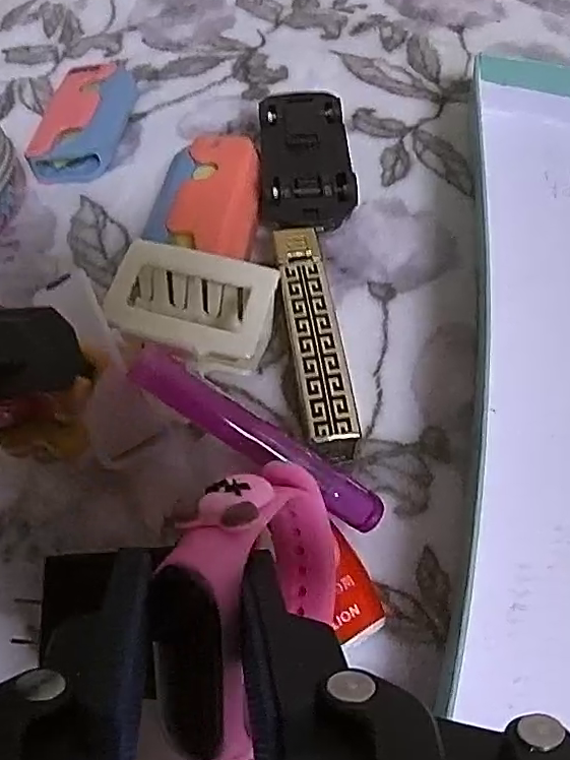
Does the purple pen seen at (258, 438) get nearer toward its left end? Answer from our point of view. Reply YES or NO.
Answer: YES
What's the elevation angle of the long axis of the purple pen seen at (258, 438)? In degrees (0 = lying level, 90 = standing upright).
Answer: 26 deg
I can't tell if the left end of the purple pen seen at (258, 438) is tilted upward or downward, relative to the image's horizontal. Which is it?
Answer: Up
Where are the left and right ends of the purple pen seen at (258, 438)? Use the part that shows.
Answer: (132, 362) and (384, 513)
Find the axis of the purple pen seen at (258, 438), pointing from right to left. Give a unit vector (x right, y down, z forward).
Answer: [-0.84, -0.52, -0.16]
